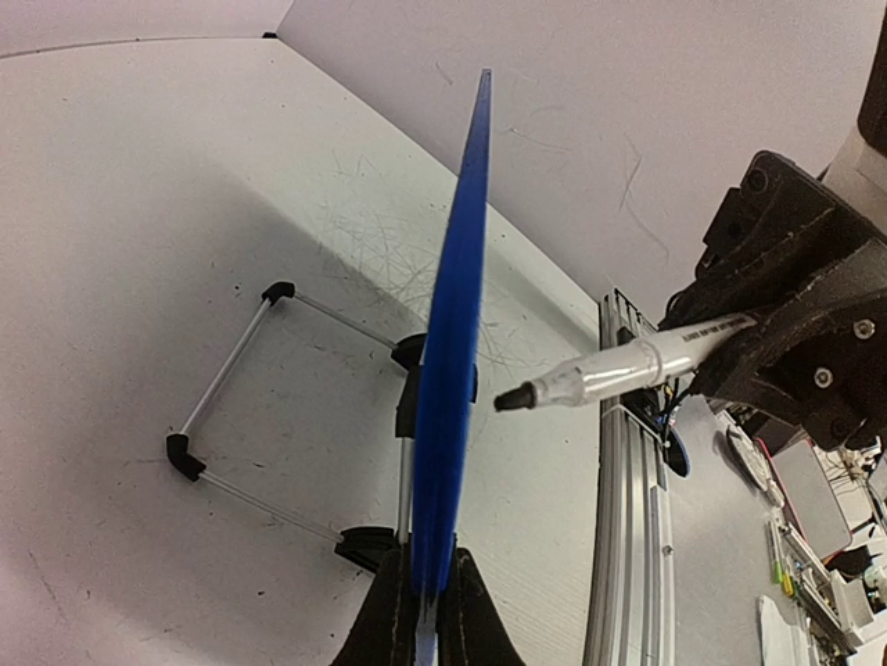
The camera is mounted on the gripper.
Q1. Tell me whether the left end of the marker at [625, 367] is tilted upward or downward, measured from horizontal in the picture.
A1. down

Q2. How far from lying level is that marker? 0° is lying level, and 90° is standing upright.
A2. 26 deg

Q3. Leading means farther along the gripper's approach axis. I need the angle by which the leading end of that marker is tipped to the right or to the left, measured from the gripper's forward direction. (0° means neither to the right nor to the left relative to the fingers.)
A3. 66 deg right

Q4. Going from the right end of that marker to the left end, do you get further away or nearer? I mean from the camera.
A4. nearer

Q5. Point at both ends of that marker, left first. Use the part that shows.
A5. [494, 409] and [755, 319]

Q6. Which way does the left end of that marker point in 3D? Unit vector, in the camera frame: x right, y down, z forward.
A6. (-0.91, 0.19, -0.37)

